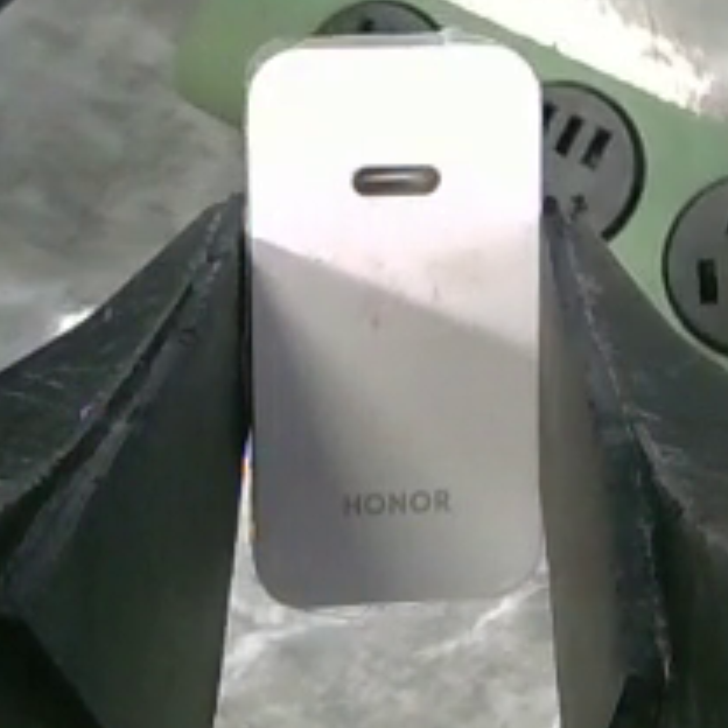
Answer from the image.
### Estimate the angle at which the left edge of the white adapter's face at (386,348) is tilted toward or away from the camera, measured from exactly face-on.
2° toward

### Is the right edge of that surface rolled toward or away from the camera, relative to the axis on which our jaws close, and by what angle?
4° away

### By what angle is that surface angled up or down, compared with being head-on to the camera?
14° down

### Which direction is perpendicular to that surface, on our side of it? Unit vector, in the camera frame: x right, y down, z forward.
(0.01, 0.25, -0.97)

